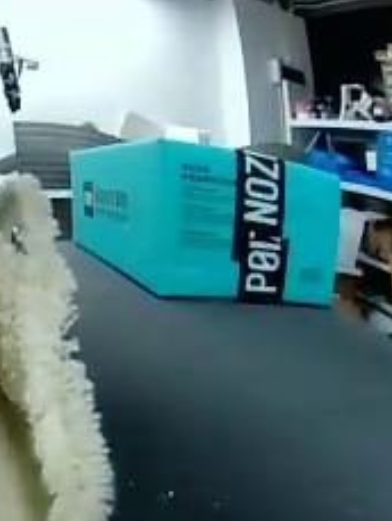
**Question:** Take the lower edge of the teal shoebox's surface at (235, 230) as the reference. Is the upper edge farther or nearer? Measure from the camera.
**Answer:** nearer

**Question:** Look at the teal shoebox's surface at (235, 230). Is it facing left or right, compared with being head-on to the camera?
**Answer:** right

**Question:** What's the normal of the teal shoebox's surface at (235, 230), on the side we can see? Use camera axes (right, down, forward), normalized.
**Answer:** x=0.44, y=0.21, z=-0.87

